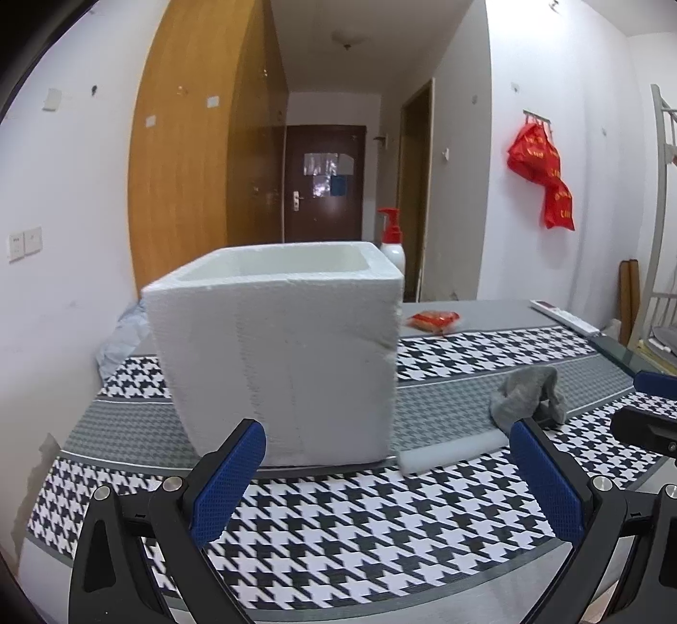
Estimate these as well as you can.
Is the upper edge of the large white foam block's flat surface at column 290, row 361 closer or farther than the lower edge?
Closer
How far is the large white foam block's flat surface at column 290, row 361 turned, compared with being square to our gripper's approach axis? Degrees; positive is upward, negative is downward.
-10
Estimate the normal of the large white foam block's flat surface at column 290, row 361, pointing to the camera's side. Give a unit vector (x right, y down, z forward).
x=0.04, y=0.36, z=-0.93
